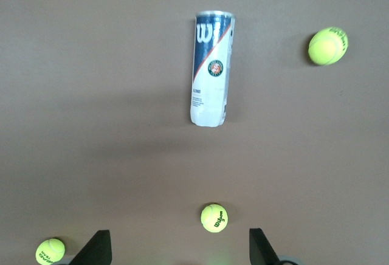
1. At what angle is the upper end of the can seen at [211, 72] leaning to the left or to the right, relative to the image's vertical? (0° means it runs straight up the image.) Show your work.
Ends: upper [214, 10]; lower [207, 126]
Result: 4° to the right.
